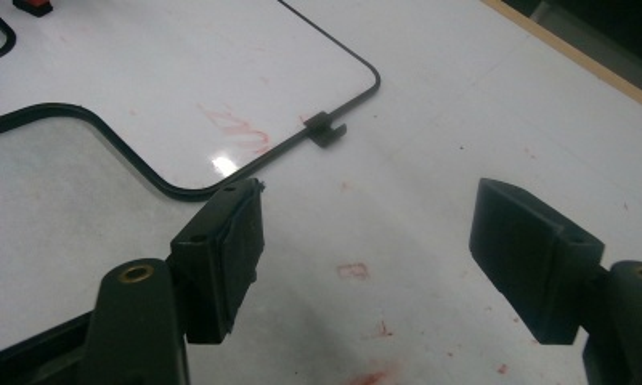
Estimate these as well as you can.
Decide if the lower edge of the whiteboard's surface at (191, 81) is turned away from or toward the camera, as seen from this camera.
Toward the camera.
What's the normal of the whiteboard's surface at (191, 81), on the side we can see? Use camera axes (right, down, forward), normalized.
[0.23, -0.56, -0.80]
